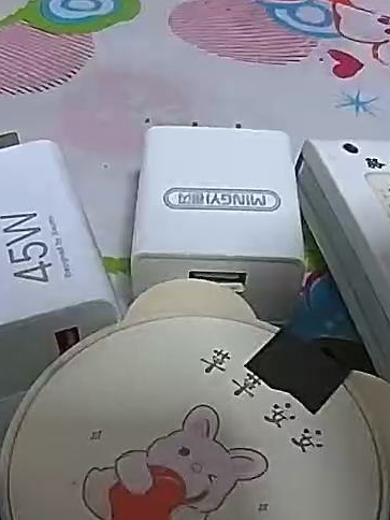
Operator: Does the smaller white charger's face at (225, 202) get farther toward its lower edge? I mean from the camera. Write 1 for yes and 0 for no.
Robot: 0
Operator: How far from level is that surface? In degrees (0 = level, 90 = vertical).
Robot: 1°
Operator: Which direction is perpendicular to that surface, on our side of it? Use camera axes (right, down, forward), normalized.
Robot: x=0.04, y=-0.65, z=-0.76
